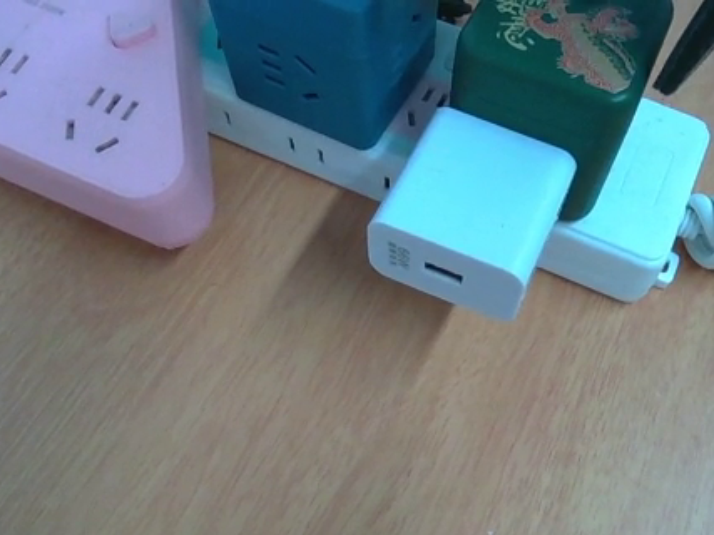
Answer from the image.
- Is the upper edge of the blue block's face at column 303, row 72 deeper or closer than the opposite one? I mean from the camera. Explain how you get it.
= Normal (right, down, forward): x=-0.46, y=0.78, z=-0.43
Result: Closer.
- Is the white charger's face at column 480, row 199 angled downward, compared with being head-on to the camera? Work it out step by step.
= Normal (right, down, forward): x=-0.04, y=-0.55, z=-0.84
Result: No.
